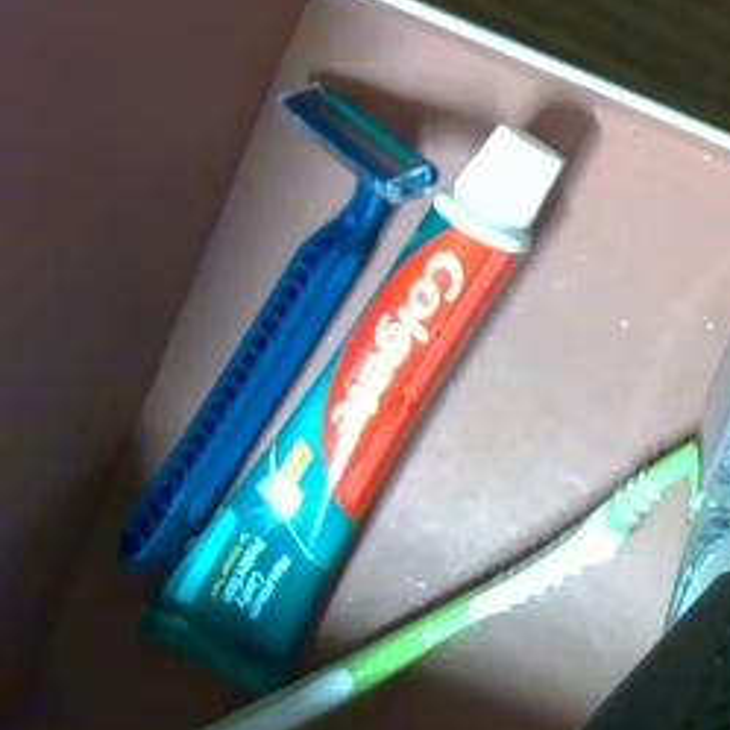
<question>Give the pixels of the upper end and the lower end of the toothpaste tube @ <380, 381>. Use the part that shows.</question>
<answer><537, 141> and <191, 670></answer>
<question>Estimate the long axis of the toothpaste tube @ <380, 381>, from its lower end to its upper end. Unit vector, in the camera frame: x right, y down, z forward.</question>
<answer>x=0.45, y=-0.80, z=-0.40</answer>
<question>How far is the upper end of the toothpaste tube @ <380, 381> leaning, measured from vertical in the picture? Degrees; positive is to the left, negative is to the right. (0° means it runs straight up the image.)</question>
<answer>-33</answer>
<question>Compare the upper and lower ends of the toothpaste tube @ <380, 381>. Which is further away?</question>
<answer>The lower end.</answer>
